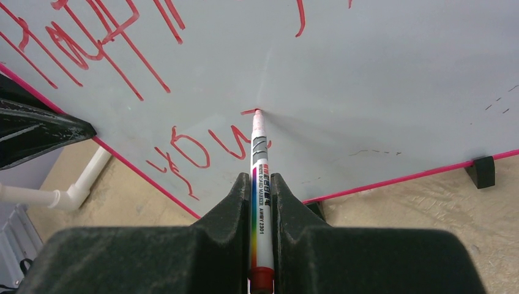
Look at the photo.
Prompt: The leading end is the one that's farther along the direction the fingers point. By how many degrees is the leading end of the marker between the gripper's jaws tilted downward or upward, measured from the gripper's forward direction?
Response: 15 degrees downward

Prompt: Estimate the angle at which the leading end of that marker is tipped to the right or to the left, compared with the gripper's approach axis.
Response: 1 degree to the left

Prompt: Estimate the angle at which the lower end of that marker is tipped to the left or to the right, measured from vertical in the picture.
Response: 1 degree to the right

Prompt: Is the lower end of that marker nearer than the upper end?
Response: Yes

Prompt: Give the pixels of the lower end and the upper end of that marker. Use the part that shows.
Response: (x=262, y=293) and (x=259, y=109)

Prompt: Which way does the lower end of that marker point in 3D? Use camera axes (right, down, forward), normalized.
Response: (0.01, 0.52, -0.86)

